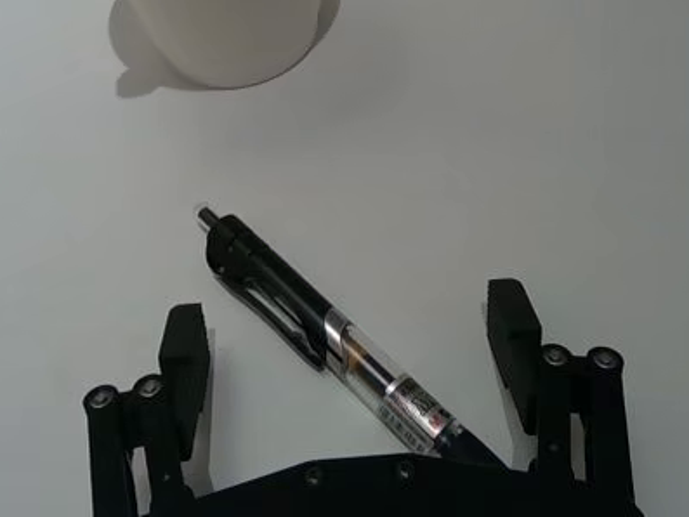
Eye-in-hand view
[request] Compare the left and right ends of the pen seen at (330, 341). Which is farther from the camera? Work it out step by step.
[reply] Ends: left (192, 215); right (486, 483)
Axis, right to left (right, down, forward): (-0.74, -0.60, 0.30)
Result: left
